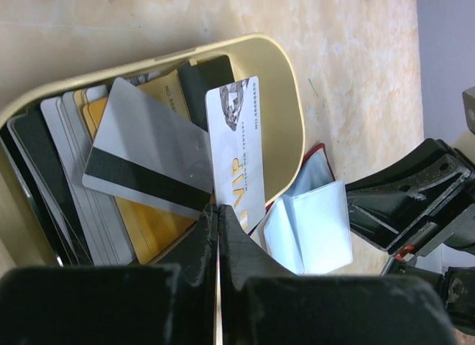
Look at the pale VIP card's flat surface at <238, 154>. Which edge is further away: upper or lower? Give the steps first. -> Normal (right, down, forward): x=0.85, y=0.14, z=-0.51
Result: Lower.
